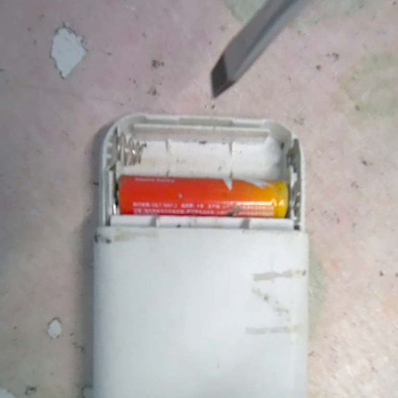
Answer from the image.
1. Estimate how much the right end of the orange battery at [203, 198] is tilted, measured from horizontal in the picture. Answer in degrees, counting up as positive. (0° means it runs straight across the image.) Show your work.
Ends: right [288, 200]; left [118, 195]
Result: -2
